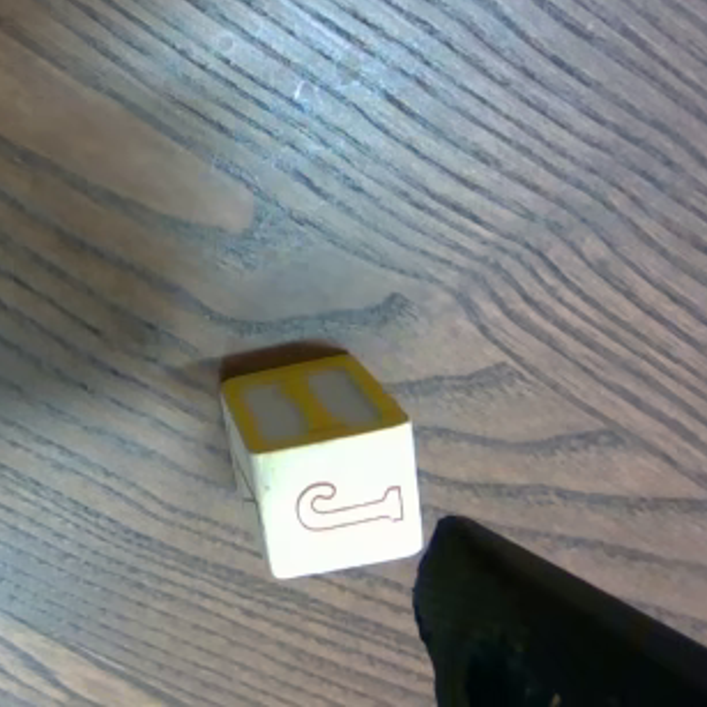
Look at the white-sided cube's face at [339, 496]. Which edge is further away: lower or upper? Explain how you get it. Normal (right, down, forward): (0.33, 0.40, -0.85)
Result: The lower edge
